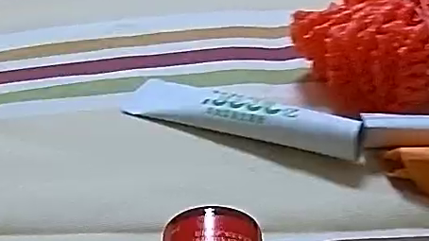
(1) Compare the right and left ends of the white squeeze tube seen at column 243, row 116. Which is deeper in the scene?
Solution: Left
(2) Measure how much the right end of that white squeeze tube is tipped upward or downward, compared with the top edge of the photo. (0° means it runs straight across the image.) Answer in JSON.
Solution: {"direction": "down", "degrees": 12}
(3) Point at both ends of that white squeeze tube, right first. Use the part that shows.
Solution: column 362, row 143 and column 124, row 92
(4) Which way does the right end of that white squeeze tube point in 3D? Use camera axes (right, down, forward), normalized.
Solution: (0.83, 0.18, -0.52)
